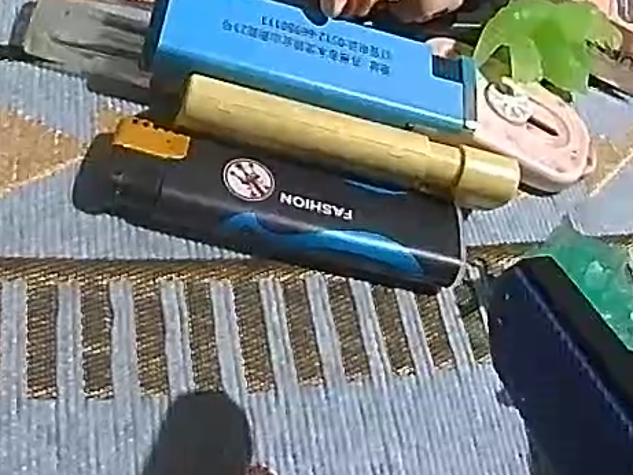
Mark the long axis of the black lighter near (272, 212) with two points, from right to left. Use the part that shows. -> (466, 257) and (79, 161)
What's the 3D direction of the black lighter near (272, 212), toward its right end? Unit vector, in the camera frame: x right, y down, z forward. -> (0.94, 0.24, 0.23)
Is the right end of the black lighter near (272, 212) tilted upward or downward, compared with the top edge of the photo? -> Down
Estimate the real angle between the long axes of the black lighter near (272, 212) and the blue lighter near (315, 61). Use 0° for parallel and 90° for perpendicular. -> 2 degrees
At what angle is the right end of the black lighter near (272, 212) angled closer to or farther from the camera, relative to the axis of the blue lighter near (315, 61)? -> 1 degree closer
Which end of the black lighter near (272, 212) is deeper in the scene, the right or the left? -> Right
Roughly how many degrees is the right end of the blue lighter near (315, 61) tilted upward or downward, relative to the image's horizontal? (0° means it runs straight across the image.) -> 17 degrees down
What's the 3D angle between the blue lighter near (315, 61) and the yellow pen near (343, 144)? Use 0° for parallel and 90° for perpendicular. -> 2 degrees
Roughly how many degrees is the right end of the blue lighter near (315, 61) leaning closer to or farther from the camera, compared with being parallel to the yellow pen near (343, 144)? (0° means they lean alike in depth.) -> 0 degrees
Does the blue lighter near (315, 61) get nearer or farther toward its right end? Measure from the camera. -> Farther
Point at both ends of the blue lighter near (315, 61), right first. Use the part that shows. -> (474, 111) and (155, 11)
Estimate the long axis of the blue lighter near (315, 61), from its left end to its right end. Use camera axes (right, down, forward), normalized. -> (0.93, 0.27, 0.24)
